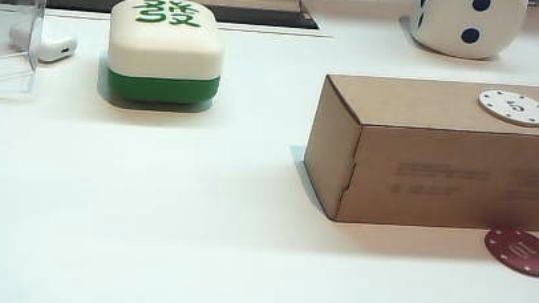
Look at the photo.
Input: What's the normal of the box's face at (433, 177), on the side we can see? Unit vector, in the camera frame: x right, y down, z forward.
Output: (0.21, 0.51, -0.83)
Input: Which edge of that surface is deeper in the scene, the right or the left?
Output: The right edge
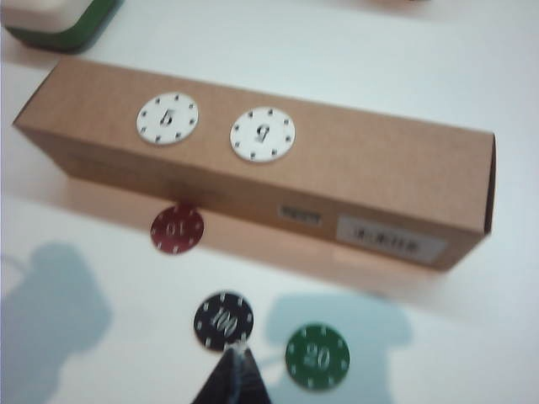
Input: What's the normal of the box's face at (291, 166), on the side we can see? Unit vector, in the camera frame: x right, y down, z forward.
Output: (-0.12, -0.42, -0.90)
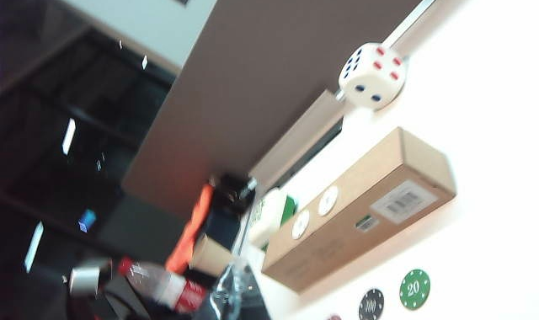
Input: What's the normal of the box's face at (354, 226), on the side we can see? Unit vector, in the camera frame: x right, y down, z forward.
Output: (-0.25, 0.66, -0.71)
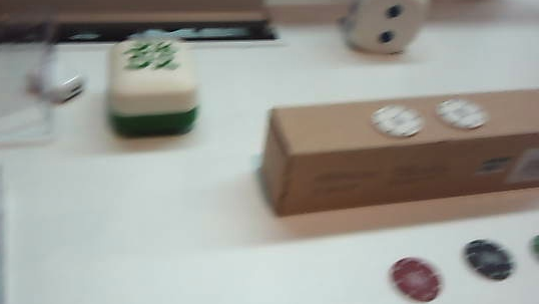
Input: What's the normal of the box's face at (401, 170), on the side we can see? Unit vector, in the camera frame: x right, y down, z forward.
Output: (0.26, 0.60, -0.76)
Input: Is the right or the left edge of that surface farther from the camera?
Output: The right edge
